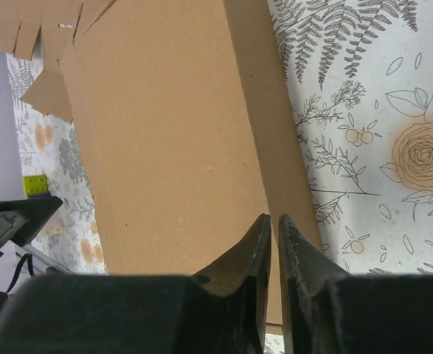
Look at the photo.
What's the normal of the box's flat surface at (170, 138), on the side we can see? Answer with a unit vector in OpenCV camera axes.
x=-0.70, y=0.13, z=-0.70

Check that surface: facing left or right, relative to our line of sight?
Left

